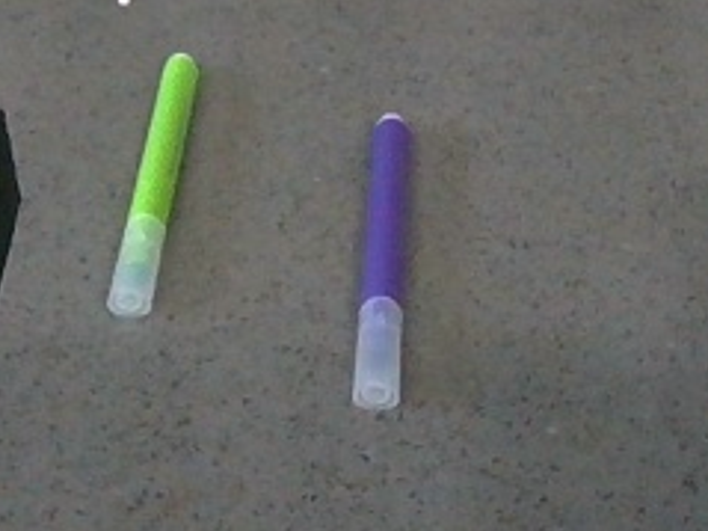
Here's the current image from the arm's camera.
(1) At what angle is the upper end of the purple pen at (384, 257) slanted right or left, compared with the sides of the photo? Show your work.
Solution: Ends: upper (393, 114); lower (374, 408)
Result: Right by 4°.
